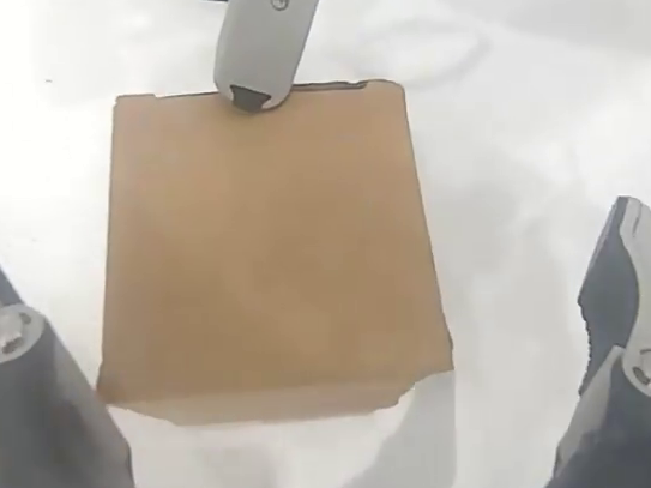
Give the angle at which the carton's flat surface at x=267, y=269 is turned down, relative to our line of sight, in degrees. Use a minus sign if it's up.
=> -16
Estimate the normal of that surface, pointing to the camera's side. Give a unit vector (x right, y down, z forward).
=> [0.04, -0.32, -0.95]
